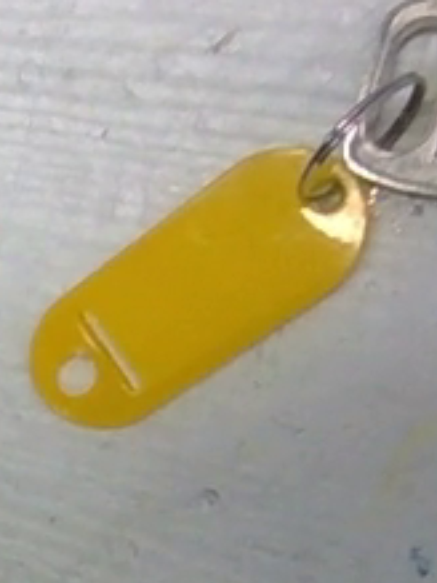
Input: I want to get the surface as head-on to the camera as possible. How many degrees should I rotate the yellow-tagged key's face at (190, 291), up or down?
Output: Turn it 2 deg down
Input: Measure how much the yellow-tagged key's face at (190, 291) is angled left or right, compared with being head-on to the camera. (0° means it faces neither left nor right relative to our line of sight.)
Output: 6 deg left
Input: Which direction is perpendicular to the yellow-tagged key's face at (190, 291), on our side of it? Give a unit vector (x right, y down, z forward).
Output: (-0.09, -0.03, -1.00)
